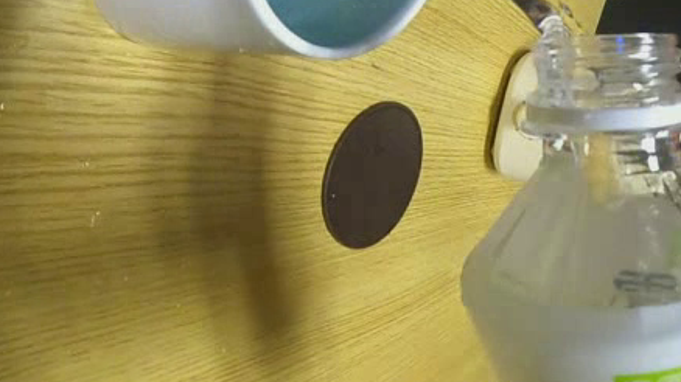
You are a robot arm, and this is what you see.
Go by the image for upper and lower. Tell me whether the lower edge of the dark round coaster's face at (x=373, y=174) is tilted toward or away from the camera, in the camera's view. Away from the camera
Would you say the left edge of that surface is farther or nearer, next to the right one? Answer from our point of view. Nearer
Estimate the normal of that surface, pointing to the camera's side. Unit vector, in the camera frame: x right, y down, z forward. (0.73, 0.17, -0.66)
